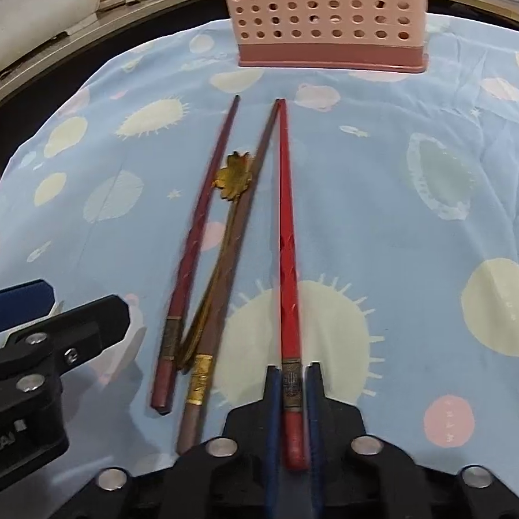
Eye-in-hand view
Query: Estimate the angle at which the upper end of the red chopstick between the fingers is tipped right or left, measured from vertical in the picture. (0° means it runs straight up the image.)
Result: Left by 2°
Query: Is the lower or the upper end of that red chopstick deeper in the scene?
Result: The upper end
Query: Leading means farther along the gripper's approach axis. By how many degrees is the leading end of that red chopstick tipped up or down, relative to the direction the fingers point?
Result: Up by 41°
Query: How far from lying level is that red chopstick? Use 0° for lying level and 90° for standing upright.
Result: 2°
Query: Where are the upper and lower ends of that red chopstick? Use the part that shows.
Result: <283, 99> and <295, 470>
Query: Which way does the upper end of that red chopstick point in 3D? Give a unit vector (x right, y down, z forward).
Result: (0.02, -0.77, 0.63)
